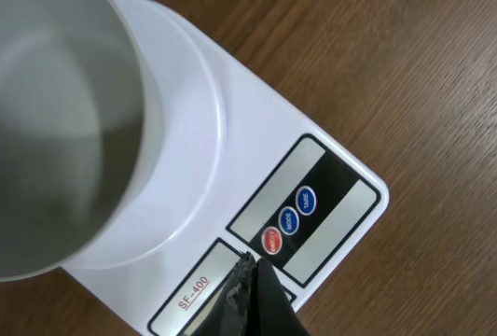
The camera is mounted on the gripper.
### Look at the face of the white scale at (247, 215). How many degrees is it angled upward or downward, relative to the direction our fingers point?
up by 21°

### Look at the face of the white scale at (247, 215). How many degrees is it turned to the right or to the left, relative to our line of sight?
left by 2°

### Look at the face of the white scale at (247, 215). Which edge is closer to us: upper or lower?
upper

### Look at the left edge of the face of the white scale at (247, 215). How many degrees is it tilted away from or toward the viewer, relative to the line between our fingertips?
0°

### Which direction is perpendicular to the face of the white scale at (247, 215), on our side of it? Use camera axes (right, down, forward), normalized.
x=-0.04, y=0.09, z=-1.00

